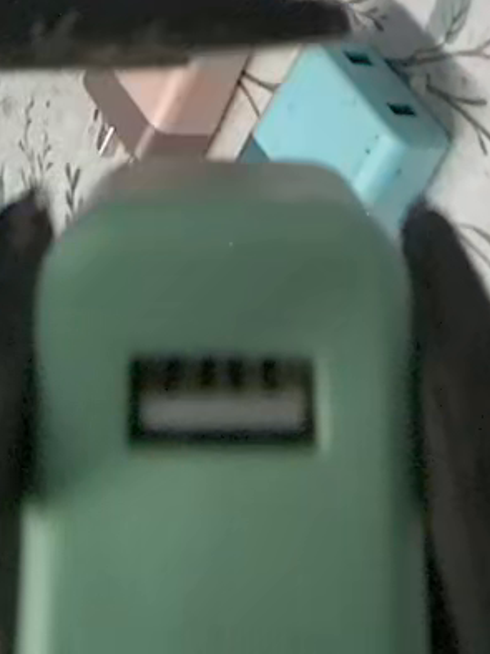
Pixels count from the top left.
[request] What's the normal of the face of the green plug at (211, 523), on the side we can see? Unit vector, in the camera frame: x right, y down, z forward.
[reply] [0.02, 0.29, -0.96]
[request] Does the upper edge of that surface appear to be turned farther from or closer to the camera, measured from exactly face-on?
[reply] Closer to the camera.
